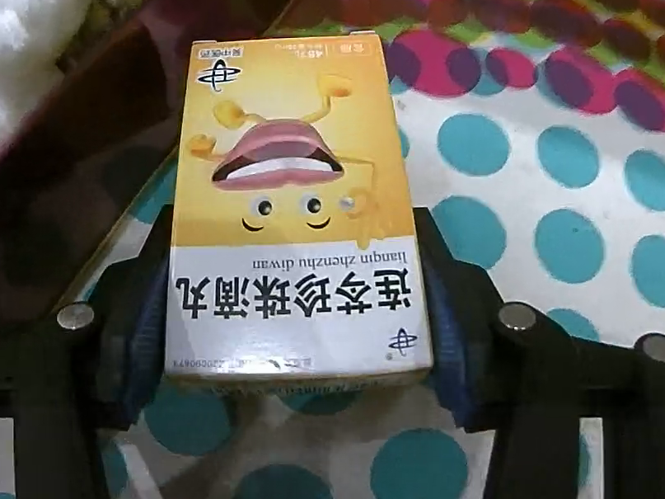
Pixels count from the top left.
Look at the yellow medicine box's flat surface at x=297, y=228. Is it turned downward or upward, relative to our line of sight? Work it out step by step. Normal (right, down, forward): (0.02, -0.32, -0.95)
Result: up
